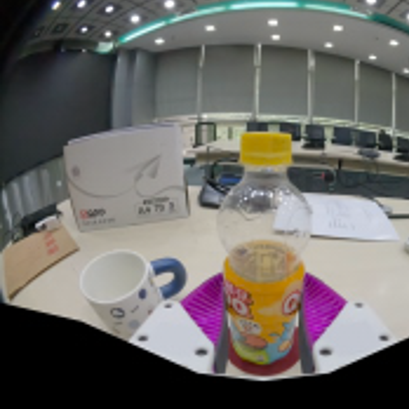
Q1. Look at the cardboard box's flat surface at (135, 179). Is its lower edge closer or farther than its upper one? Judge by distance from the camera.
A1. Farther.

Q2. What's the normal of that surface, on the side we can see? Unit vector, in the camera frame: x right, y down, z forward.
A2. x=0.18, y=0.40, z=-0.90

